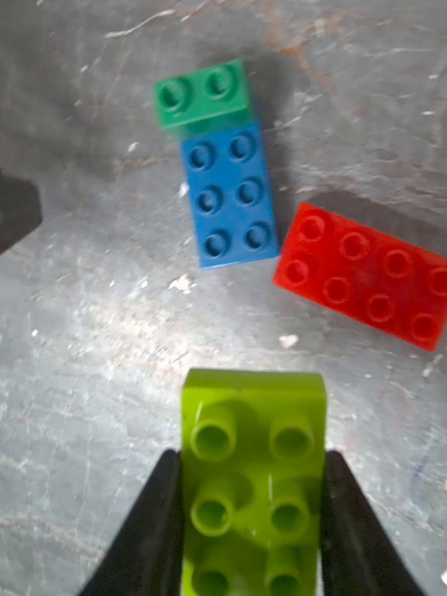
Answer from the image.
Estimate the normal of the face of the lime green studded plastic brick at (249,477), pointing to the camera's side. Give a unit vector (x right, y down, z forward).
(-0.06, 0.14, -0.99)
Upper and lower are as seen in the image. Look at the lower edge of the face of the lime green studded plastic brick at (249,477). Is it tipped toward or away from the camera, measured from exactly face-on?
Away from the camera
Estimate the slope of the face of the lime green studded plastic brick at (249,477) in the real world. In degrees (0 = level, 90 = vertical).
11°
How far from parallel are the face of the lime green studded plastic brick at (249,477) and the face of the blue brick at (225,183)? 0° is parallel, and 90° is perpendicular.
10°
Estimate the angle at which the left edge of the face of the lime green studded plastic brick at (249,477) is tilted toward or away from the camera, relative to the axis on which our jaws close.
2° toward the camera
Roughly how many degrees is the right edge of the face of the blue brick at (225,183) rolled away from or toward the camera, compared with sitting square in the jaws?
8° toward the camera
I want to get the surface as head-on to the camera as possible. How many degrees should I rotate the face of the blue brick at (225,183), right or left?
Turn it 13° right
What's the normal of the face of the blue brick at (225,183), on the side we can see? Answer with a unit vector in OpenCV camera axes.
(-0.23, 0.16, -0.96)
